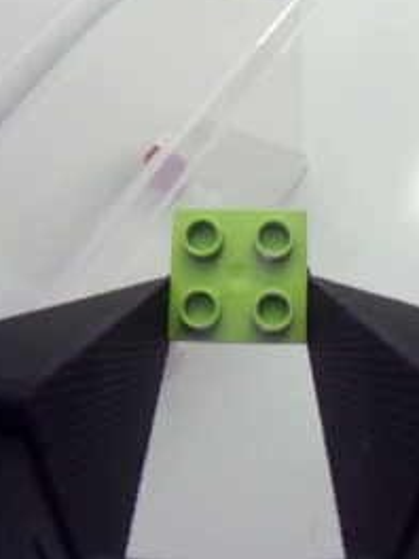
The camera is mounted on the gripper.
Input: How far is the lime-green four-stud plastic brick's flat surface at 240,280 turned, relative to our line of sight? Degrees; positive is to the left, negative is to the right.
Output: 3
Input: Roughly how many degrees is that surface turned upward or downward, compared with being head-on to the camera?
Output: up by 3 degrees
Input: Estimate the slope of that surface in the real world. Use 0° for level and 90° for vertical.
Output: 23 degrees
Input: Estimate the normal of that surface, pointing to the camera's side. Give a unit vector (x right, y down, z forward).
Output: (-0.12, -0.06, -0.99)
